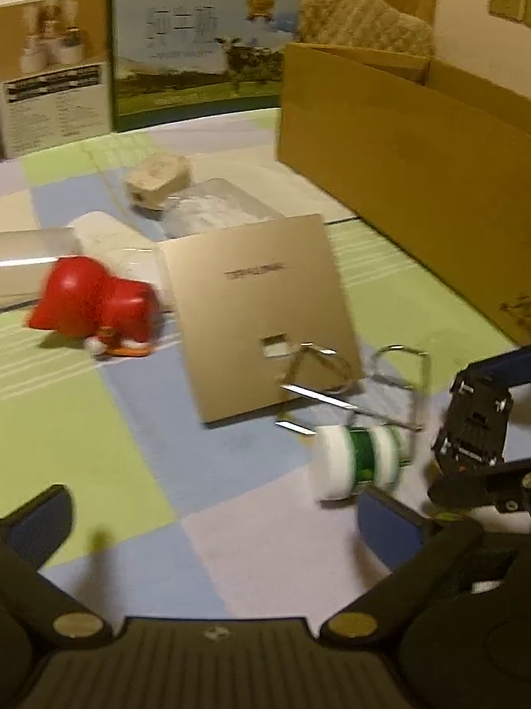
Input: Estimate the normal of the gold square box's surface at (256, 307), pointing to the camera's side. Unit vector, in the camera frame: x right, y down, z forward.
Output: [0.25, -0.11, -0.96]
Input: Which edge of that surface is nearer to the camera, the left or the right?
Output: The left edge
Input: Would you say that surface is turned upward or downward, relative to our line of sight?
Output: Upward
